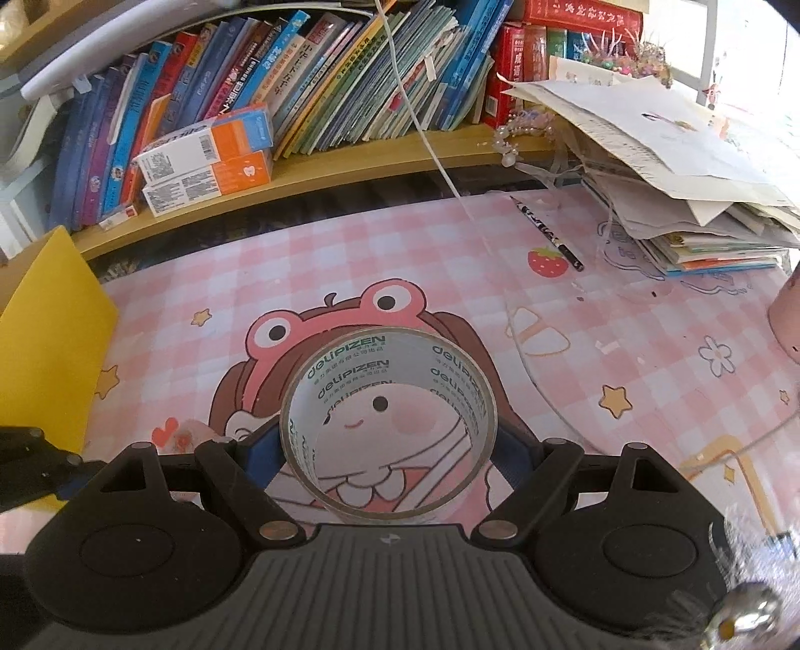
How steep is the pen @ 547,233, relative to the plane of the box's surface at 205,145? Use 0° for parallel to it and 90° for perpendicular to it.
86°.
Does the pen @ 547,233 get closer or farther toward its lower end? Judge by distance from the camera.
Closer.
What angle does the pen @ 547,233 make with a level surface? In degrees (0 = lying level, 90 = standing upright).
0°.
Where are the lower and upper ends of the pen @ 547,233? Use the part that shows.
582,270 and 511,197
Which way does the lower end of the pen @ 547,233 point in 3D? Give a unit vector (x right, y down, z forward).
(0.30, 0.71, -0.64)
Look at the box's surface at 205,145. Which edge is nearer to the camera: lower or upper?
Upper.
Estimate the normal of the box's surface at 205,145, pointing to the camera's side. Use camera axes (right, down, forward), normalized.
(0.24, 0.70, -0.67)
